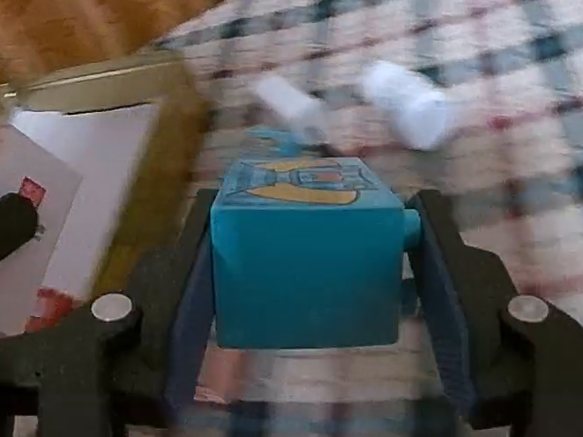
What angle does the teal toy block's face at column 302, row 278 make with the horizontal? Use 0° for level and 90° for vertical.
59°
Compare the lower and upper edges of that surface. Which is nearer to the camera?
Upper
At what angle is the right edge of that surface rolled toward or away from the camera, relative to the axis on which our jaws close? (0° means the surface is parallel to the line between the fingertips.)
Away by 1°
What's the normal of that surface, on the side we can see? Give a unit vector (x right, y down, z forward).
(-0.02, 0.32, -0.95)
